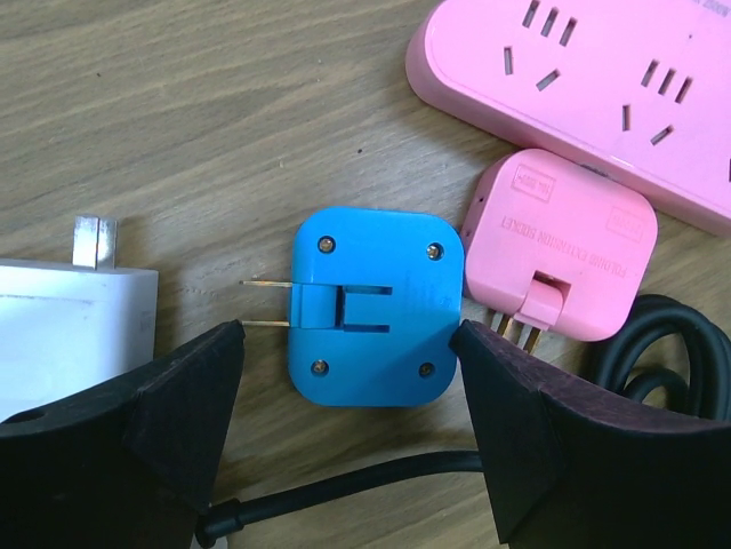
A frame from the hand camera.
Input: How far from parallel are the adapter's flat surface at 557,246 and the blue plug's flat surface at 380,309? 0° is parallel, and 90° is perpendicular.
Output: 1 degree
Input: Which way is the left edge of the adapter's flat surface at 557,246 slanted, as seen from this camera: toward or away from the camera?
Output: toward
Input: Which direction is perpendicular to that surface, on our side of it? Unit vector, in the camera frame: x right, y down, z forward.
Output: x=0.09, y=0.07, z=-0.99
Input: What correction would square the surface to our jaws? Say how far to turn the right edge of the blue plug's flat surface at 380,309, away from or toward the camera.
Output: turn it 6 degrees toward the camera
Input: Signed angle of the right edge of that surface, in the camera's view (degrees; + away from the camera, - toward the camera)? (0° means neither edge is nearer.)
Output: 8
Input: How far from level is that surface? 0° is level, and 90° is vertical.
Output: 2 degrees
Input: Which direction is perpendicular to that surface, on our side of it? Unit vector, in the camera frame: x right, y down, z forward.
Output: x=0.10, y=0.06, z=-0.99
